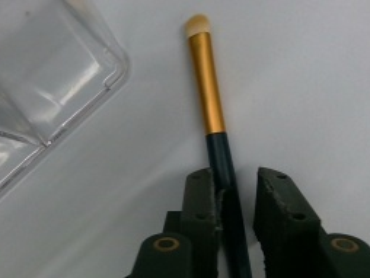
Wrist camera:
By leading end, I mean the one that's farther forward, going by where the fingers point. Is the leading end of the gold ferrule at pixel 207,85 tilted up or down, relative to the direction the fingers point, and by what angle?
69 degrees up.
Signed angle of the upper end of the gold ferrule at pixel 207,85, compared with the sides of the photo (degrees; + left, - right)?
10
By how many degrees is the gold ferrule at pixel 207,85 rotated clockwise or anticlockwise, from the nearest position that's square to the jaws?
11 degrees anticlockwise.
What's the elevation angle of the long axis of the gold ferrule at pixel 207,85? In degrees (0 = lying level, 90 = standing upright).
1 degree.
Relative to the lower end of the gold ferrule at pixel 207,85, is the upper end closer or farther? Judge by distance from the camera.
Farther.
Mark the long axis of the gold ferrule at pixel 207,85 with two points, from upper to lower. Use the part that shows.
198,33 and 216,133
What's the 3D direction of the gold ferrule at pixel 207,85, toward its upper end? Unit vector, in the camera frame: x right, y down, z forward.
[-0.16, -0.97, 0.16]
